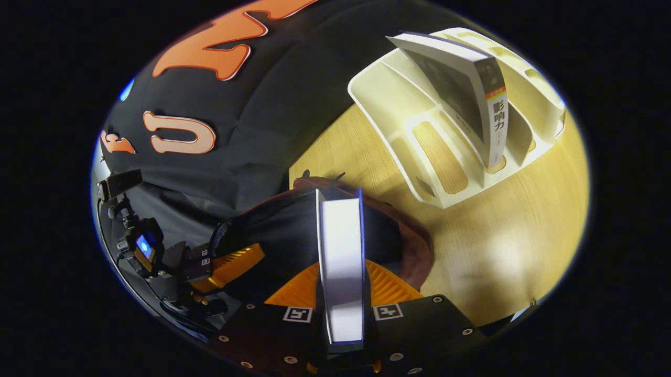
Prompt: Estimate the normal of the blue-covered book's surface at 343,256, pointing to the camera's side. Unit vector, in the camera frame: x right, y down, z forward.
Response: (-0.05, -0.28, -0.96)

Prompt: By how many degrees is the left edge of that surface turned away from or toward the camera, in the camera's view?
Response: 0°

